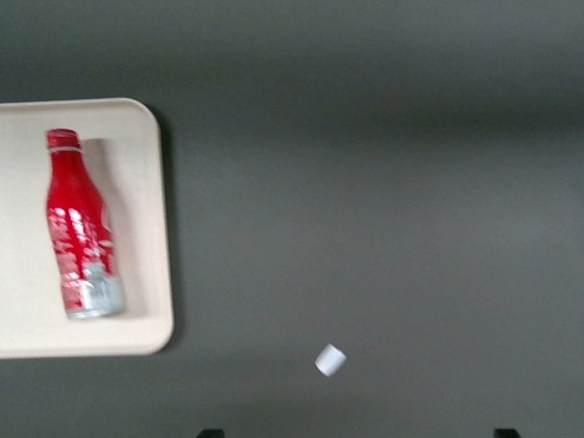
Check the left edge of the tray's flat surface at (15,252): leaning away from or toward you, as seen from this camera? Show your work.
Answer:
Normal (right, down, forward): x=-0.21, y=-0.09, z=-0.97
Result: Away
